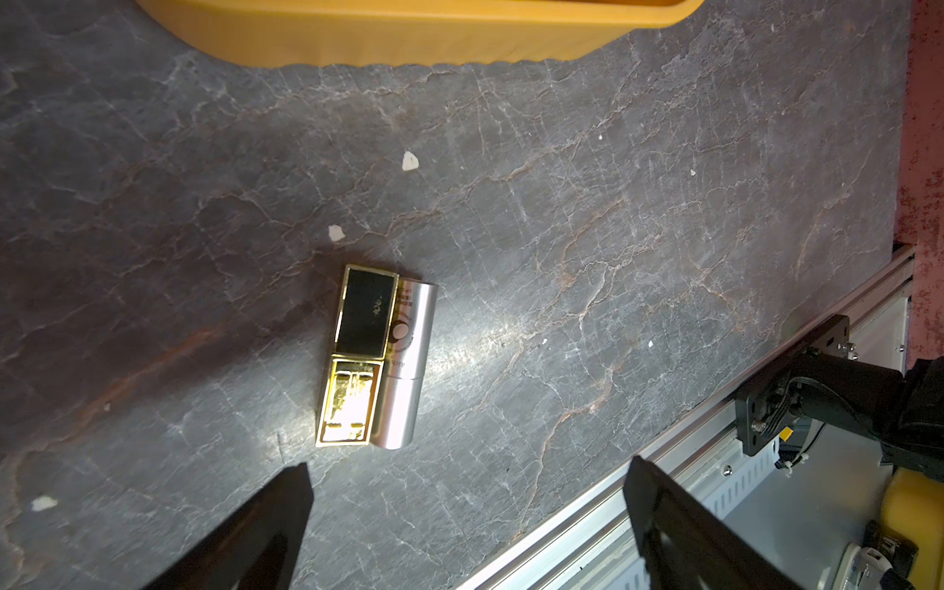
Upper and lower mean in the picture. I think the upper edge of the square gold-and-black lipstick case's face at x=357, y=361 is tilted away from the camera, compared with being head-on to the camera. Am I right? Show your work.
Normal (right, down, forward): x=0.42, y=0.16, z=-0.89
Result: No.
